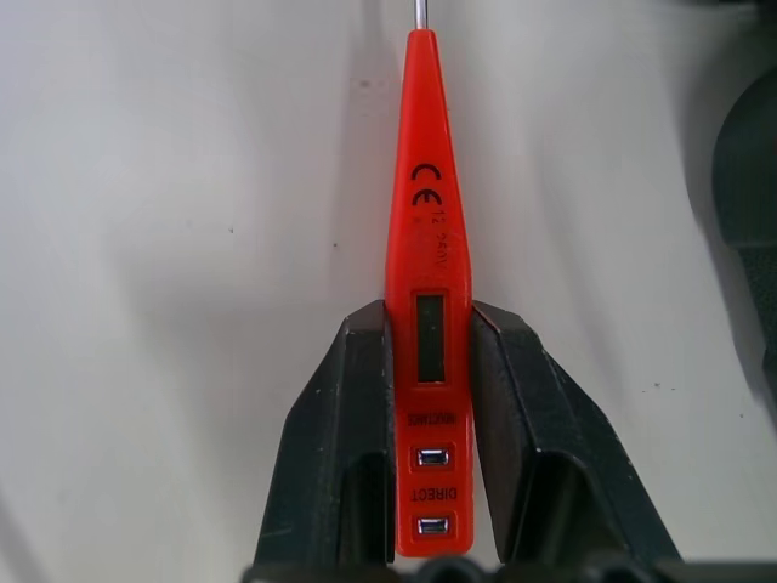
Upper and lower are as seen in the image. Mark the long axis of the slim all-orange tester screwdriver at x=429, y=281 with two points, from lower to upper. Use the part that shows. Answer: x=435, y=557 and x=423, y=0
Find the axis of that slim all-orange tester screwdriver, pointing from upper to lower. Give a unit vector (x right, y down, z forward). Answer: [0.02, 1.00, 0.03]
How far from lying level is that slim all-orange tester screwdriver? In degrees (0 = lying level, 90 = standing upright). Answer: 3°
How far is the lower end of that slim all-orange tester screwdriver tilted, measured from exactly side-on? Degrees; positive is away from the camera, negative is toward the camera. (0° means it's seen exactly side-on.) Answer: 1
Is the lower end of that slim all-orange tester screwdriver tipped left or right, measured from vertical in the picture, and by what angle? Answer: 1° right
